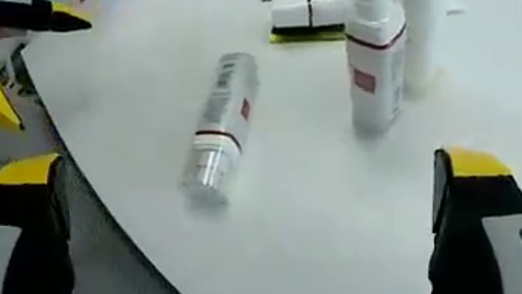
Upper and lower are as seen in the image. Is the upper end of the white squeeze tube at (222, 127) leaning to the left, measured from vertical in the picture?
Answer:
no
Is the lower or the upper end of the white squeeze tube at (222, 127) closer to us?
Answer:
lower
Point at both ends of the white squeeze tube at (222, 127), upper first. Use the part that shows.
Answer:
(245, 53) and (199, 201)
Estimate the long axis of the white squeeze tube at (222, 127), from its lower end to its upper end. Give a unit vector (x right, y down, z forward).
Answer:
x=0.19, y=-0.88, z=0.44
